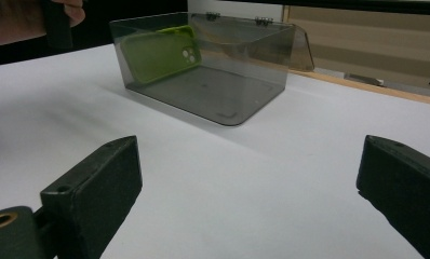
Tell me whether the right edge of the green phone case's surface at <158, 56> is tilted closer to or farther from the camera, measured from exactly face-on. Closer
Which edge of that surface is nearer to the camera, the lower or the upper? Upper
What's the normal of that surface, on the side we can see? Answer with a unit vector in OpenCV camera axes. (-0.62, 0.44, -0.65)
